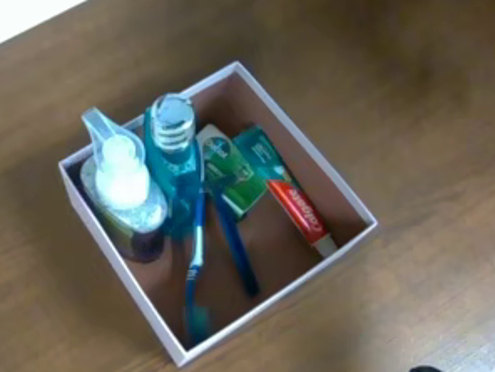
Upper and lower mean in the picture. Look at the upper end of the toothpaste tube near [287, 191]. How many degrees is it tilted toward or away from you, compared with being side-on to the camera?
away from me by 1°
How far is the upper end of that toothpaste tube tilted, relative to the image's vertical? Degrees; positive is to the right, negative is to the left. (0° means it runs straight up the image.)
-35
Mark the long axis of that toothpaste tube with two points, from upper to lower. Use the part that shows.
[245, 130] and [330, 254]
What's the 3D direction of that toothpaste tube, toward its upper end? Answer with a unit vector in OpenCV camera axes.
[-0.56, -0.83, 0.07]
